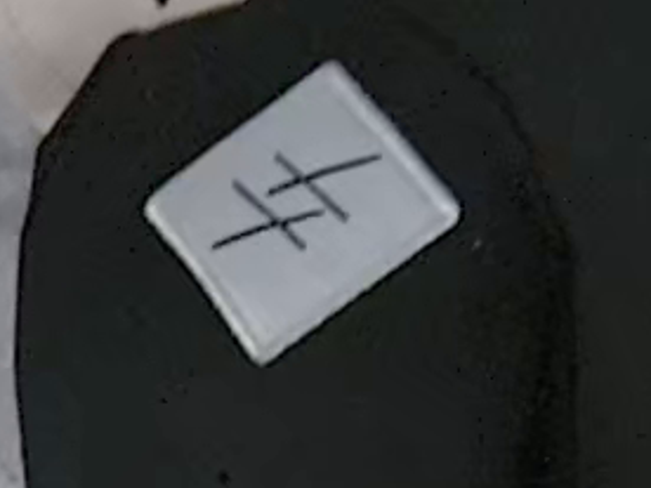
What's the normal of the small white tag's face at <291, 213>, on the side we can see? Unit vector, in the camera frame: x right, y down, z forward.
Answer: (-0.23, -0.61, -0.76)
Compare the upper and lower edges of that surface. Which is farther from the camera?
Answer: Upper.
